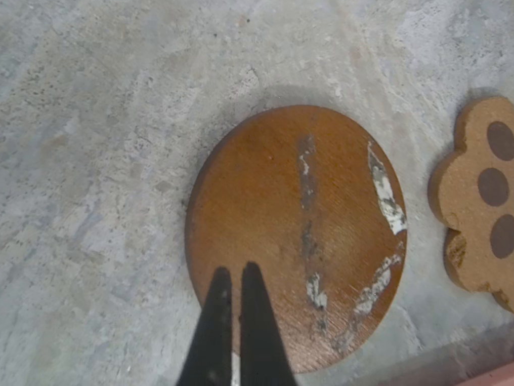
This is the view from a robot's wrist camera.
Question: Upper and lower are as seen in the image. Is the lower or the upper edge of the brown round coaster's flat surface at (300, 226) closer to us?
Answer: upper

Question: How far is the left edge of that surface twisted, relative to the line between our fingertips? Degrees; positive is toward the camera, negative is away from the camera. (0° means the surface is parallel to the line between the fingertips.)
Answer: 17

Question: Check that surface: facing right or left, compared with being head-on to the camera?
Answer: right

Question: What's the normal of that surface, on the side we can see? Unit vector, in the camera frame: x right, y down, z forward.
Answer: (0.36, 0.19, -0.91)

